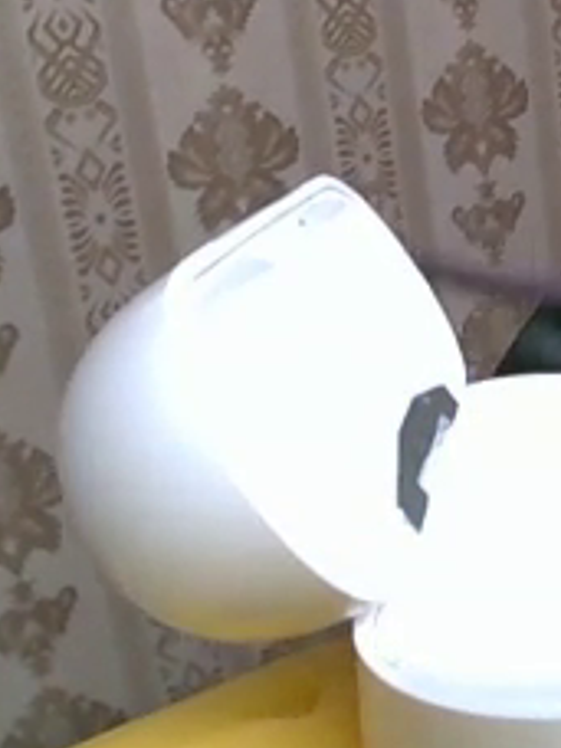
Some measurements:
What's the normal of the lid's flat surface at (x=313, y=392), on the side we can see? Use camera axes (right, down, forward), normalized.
x=0.79, y=-0.50, z=-0.36
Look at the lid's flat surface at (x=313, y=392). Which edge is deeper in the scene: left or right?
right
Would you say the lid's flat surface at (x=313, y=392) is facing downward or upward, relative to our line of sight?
up
